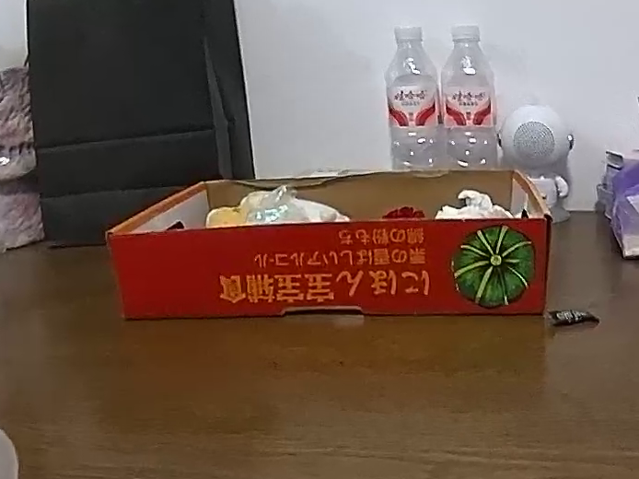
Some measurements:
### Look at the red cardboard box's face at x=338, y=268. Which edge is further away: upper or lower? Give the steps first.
Normal (right, down, forward): x=-0.17, y=0.29, z=-0.94
Result: lower

